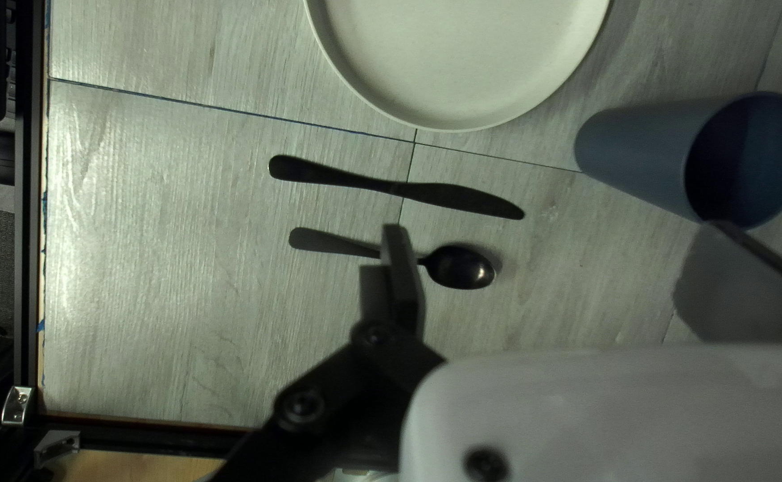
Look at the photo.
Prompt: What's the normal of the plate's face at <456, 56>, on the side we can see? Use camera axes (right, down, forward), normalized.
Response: x=0.18, y=0.24, z=-0.95

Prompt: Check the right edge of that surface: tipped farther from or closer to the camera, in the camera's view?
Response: farther from the camera

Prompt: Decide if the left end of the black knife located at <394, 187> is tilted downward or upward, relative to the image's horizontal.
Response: upward

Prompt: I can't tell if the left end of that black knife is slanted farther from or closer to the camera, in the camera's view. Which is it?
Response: closer to the camera

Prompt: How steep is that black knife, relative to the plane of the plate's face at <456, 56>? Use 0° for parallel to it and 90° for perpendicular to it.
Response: 0 degrees

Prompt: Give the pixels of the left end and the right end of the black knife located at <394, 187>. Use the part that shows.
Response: <268, 165> and <525, 210>

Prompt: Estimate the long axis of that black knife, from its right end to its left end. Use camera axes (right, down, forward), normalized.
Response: x=-0.96, y=-0.15, z=-0.23

